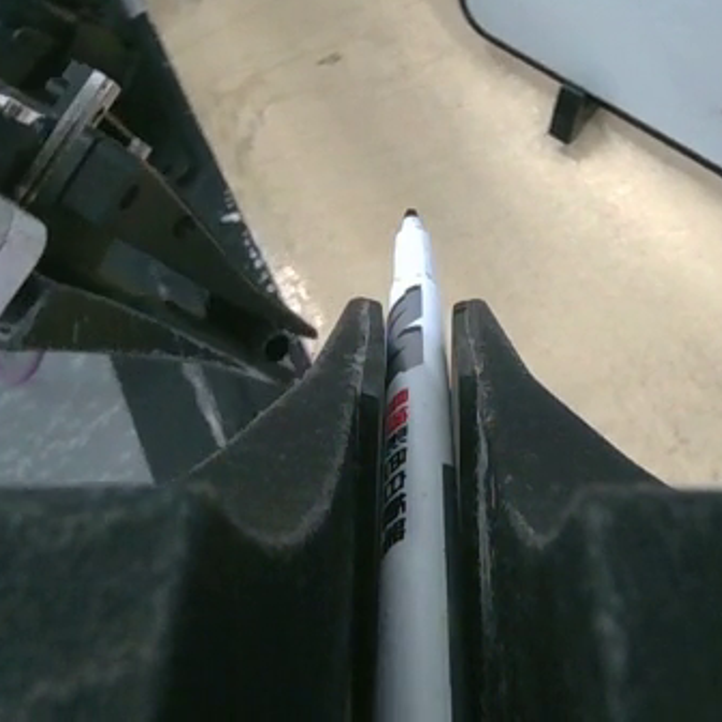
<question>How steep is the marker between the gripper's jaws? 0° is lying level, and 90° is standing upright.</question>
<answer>48 degrees</answer>
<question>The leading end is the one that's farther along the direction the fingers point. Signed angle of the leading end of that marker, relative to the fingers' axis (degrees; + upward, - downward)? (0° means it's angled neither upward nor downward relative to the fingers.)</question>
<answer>-26</answer>
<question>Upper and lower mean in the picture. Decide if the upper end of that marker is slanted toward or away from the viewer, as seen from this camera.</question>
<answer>Away</answer>
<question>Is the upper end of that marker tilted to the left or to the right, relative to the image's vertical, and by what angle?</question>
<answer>Left by 1 degree</answer>
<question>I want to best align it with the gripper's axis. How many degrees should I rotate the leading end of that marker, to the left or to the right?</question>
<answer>Turn it right by 1 degree</answer>
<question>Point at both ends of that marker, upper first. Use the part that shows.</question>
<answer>(412,211) and (420,719)</answer>
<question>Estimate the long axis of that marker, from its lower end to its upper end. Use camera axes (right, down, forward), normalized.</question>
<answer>(0.04, -0.49, 0.87)</answer>
